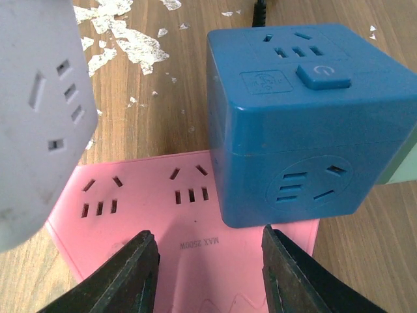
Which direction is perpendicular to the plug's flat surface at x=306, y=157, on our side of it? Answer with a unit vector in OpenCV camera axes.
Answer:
[0.09, 0.70, -0.71]
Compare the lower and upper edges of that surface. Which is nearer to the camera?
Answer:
The upper edge.
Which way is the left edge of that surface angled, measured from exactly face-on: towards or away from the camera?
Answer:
Towards the camera.
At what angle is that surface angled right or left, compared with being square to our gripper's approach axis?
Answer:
5 degrees right.
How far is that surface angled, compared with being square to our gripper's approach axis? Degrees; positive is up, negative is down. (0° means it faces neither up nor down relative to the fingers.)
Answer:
-19
